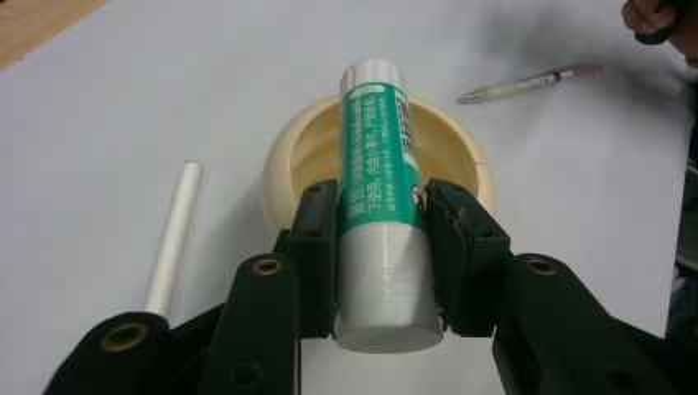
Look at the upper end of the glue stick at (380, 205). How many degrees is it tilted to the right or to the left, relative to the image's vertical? 4 deg to the left.
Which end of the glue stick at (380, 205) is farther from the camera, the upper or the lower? The upper end.
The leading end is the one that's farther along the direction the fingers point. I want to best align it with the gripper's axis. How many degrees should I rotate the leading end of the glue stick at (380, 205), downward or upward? Turn it 42 deg downward.
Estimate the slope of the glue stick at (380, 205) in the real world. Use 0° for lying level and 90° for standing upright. 5 deg.
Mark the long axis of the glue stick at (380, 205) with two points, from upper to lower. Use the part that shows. (370, 59) and (389, 353)
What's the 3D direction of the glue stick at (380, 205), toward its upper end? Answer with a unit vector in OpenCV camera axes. [-0.01, -0.86, 0.52]
